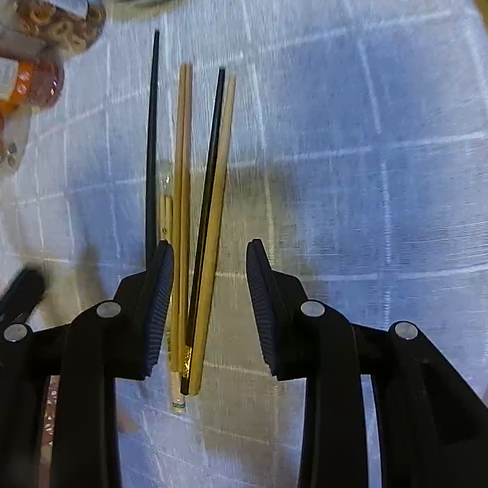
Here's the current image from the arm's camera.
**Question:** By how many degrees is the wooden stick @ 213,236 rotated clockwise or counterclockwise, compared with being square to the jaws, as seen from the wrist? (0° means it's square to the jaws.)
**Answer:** 7° clockwise

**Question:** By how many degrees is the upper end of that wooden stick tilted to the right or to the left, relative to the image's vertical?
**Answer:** 7° to the right

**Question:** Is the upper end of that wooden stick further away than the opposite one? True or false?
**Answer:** false

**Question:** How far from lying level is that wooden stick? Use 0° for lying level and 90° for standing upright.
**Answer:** 1°

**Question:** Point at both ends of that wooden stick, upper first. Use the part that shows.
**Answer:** 231,75 and 193,395

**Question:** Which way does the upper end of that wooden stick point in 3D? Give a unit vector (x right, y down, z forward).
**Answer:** [0.13, -0.97, -0.22]

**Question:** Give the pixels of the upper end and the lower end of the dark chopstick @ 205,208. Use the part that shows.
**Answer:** 223,67 and 187,347

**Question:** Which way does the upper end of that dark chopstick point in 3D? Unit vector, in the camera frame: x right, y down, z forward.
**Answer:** [0.14, -0.96, -0.22]

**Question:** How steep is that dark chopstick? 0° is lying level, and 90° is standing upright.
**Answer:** 1°

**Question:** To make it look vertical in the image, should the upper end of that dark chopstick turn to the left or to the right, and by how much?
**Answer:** turn it 7° to the left

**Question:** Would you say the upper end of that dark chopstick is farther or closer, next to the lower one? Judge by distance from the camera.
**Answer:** closer

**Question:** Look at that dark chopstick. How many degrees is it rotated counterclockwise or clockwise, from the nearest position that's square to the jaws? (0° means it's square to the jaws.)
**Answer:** 7° clockwise

